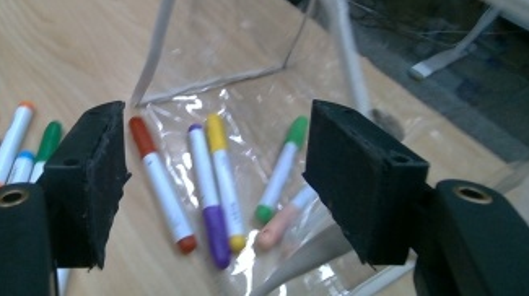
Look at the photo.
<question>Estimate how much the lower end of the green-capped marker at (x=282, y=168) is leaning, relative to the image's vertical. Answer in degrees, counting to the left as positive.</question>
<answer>22</answer>
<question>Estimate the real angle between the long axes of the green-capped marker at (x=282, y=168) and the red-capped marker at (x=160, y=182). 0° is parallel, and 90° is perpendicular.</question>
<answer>53°</answer>
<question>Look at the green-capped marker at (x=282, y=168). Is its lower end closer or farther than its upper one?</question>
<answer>closer</answer>
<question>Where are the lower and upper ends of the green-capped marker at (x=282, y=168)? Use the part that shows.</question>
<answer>(x=260, y=221) and (x=304, y=116)</answer>
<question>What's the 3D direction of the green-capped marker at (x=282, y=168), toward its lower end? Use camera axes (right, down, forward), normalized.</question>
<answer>[-0.33, 0.68, -0.66]</answer>
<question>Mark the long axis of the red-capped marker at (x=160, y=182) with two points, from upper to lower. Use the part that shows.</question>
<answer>(x=133, y=117) and (x=190, y=252)</answer>
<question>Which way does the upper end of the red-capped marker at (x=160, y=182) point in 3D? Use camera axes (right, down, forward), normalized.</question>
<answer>[-0.50, -0.79, 0.35]</answer>
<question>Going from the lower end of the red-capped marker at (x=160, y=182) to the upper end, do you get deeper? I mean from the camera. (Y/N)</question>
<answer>Y</answer>
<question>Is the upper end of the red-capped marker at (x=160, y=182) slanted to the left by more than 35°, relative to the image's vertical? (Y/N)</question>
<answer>N</answer>
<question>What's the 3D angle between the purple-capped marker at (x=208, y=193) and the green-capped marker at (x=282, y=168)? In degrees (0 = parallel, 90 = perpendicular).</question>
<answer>37°</answer>
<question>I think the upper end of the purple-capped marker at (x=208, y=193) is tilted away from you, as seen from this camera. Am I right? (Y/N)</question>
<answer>Y</answer>
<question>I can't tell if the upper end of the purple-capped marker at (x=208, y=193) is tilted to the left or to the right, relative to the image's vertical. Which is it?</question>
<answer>left</answer>
